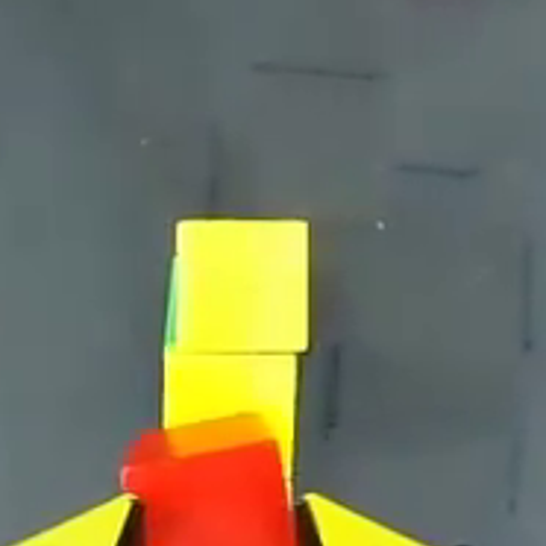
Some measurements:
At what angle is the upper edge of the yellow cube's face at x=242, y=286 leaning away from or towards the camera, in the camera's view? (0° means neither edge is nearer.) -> 0 degrees
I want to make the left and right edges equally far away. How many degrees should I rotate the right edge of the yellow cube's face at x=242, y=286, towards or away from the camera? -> Turn it towards the camera by 3 degrees
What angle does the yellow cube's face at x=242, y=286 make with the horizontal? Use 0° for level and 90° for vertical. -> 1 degree
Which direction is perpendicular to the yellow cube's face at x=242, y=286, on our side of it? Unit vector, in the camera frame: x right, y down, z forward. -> (0.10, -0.02, -0.99)
